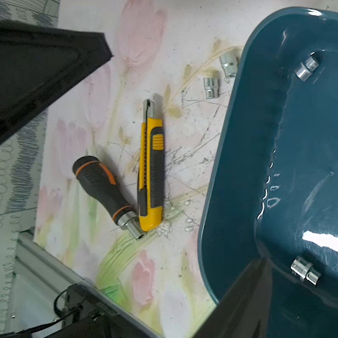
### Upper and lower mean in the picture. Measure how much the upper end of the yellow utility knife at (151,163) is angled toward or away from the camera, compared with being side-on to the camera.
4 degrees toward the camera

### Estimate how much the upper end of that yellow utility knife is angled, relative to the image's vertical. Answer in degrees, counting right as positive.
2

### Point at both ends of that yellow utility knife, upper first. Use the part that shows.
(154,99) and (149,230)

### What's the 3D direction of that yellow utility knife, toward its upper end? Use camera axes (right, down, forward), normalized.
[-0.01, -1.00, -0.09]

